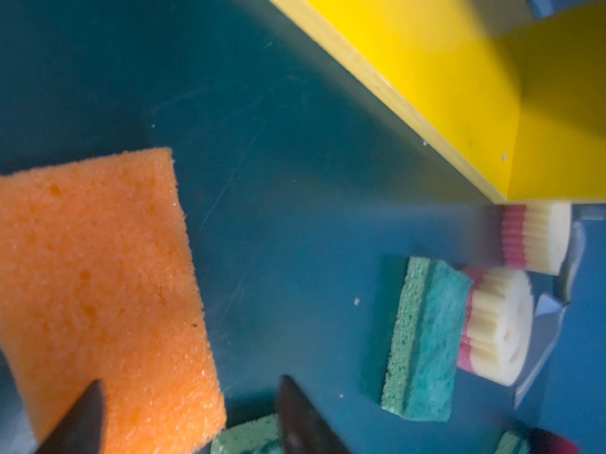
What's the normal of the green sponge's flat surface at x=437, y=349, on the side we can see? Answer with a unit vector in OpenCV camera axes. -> [0.76, 0.04, -0.65]
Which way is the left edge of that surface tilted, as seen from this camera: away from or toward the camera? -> Toward the camera.
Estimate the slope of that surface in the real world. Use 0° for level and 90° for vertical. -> 1°.
